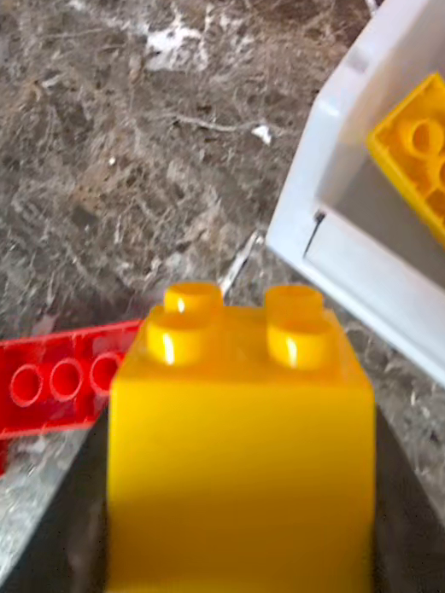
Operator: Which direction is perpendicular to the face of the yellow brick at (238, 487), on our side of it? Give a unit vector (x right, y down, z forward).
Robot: (-0.03, 0.27, -0.96)
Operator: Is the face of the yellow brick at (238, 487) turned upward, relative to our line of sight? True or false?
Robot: False
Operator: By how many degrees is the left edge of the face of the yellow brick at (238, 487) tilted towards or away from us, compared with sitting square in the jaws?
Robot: Away by 1°
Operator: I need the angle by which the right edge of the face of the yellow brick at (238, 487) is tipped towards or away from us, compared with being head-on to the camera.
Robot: 0°
